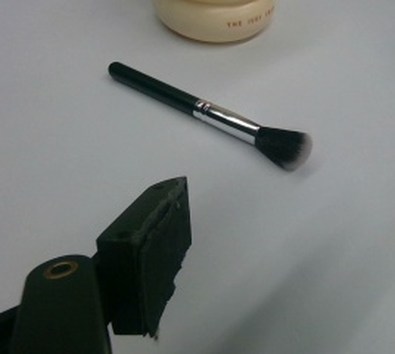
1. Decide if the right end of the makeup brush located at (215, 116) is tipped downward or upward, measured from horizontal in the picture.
Down
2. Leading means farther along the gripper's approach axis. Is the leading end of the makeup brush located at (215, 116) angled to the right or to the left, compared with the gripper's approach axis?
Left
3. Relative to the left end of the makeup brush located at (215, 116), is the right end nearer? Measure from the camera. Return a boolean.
True
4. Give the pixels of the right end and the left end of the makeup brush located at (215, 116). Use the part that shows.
(307, 159) and (108, 67)
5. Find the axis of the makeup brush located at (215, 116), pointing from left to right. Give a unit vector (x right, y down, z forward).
(0.81, 0.43, -0.40)
